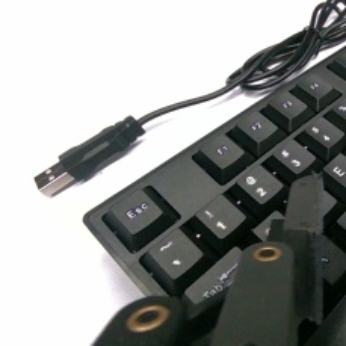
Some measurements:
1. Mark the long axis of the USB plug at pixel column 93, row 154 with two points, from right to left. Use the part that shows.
column 138, row 123 and column 41, row 190
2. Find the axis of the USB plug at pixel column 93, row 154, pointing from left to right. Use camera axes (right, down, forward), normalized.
x=0.75, y=-0.65, z=0.12
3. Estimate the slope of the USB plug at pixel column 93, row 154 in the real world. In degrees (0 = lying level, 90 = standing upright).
6°
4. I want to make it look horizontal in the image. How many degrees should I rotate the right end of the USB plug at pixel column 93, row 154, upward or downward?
turn it downward by 34°
